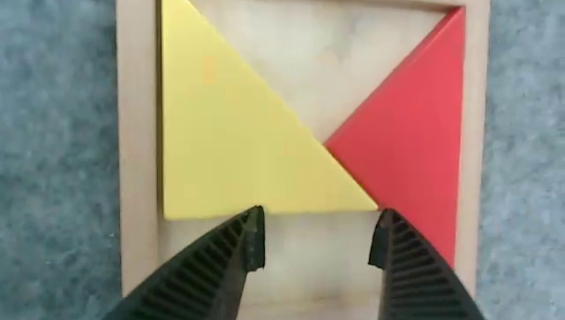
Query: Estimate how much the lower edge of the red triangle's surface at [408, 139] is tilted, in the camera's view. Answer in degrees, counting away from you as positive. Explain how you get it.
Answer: Normal (right, down, forward): (0.22, 0.09, -0.97)
Result: 3
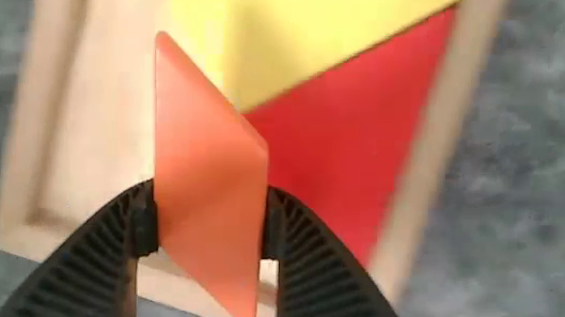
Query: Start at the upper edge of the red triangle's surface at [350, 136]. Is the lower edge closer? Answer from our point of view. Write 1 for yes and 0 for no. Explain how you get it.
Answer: Normal (right, down, forward): (-0.03, 0.21, -0.98)
Result: 0
